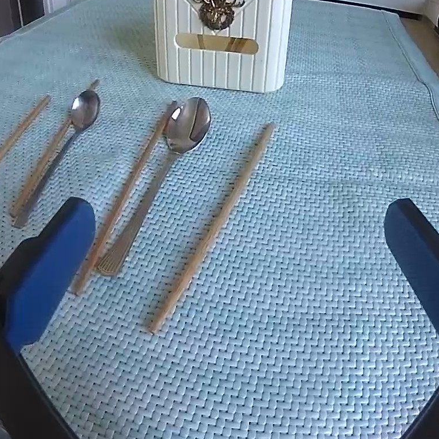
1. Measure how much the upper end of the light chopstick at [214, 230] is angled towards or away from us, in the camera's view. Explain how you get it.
Ends: upper [274, 123]; lower [152, 332]
Axis, lower to upper (right, down, forward): x=0.40, y=-0.70, z=0.59
Result: 40 degrees away
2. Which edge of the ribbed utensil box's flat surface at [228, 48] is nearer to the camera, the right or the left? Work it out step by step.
Normal (right, down, forward): x=-0.19, y=0.75, z=-0.63
Result: Right
